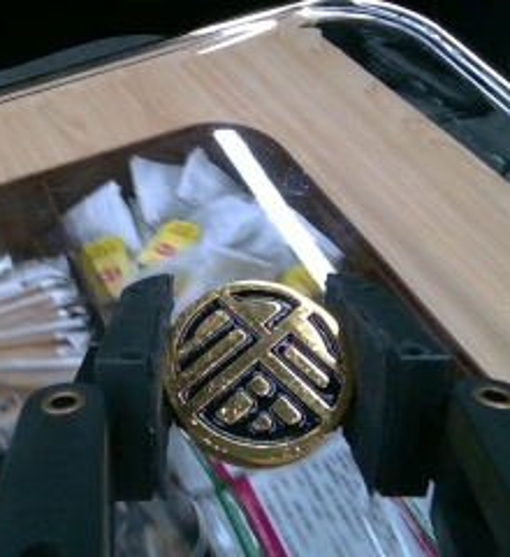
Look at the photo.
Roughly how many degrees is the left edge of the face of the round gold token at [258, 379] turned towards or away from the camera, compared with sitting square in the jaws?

4° away from the camera

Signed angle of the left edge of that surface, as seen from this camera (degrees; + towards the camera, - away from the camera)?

2

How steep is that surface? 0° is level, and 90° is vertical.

5°

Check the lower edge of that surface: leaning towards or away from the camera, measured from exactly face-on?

towards the camera

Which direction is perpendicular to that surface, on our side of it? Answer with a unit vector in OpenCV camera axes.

(0.02, -0.56, -0.83)

